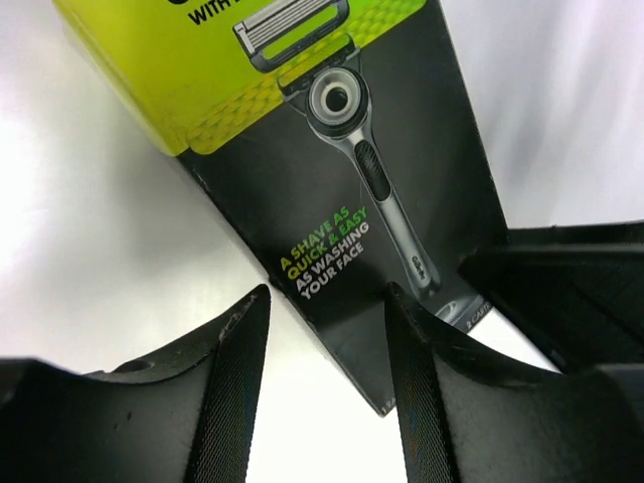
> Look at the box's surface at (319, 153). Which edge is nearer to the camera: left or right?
Left
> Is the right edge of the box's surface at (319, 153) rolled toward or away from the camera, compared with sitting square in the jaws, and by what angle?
28° away
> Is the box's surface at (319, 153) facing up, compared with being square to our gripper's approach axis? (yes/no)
Yes
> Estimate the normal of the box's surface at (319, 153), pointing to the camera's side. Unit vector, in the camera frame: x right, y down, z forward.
x=0.45, y=0.26, z=-0.85
